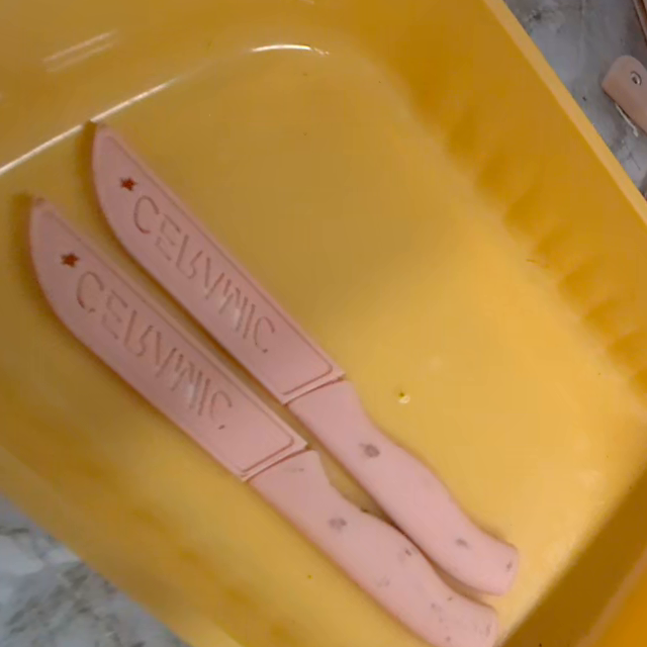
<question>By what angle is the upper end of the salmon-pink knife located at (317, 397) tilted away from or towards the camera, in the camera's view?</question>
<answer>4° away from the camera</answer>
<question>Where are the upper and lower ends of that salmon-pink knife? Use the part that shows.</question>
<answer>(73, 139) and (503, 594)</answer>
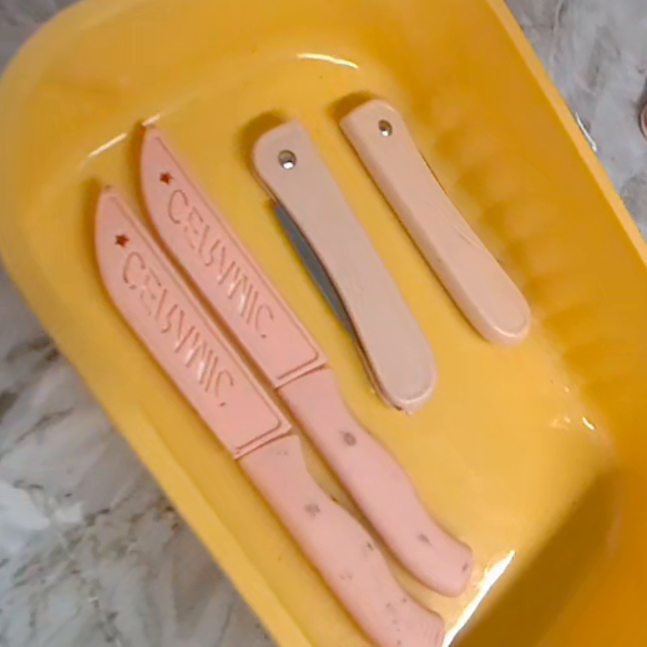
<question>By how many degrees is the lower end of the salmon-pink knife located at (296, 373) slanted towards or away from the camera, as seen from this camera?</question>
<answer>4° away from the camera</answer>
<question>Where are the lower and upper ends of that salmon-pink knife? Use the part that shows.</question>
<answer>(455, 596) and (129, 138)</answer>
